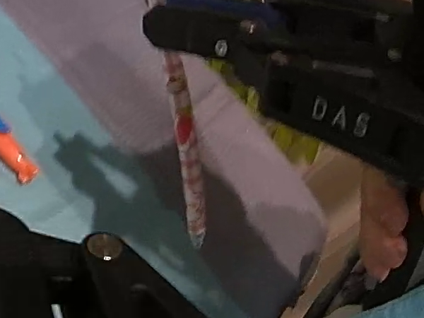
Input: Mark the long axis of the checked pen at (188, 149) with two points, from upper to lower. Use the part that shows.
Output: (170, 51) and (197, 248)
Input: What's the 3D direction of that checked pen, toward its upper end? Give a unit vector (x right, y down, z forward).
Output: (-0.15, -0.86, -0.49)
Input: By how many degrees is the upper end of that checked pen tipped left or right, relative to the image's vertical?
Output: 8° left
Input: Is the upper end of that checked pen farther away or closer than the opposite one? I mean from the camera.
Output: Closer
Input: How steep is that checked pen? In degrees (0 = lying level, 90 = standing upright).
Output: 41°
